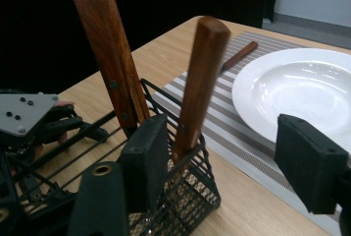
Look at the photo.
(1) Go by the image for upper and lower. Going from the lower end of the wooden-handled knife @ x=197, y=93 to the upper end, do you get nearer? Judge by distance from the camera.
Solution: yes
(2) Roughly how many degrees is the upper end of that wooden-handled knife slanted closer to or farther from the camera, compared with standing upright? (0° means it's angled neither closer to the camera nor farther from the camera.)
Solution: closer by 1 degree
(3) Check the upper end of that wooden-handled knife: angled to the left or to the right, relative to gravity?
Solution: right
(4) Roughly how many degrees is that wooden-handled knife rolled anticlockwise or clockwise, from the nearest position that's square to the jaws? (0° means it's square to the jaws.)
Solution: clockwise by 13 degrees
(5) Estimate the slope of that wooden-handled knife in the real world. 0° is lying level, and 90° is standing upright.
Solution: 68 degrees
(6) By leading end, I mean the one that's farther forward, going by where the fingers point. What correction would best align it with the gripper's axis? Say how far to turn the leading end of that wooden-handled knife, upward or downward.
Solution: turn it up by 66 degrees
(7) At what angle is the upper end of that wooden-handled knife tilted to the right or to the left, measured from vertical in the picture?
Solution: right by 14 degrees
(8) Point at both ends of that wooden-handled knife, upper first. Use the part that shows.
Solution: x=216, y=18 and x=180, y=164
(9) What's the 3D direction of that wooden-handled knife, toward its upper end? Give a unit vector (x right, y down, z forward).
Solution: [0.13, -0.73, -0.67]
